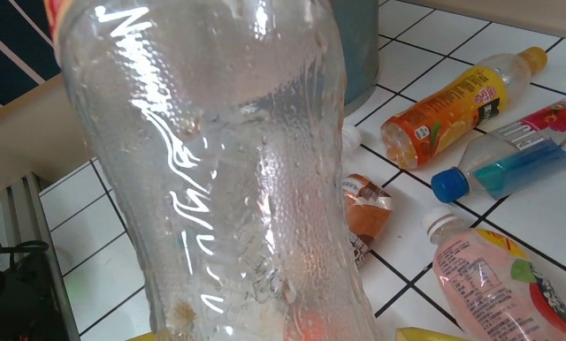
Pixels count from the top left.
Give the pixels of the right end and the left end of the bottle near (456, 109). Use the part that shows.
(544, 51) and (387, 155)
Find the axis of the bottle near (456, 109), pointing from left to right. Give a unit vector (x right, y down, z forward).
[0.83, -0.53, 0.18]
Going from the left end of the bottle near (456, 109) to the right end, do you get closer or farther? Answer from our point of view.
Farther.
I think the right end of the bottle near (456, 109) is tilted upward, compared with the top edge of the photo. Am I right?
Yes.
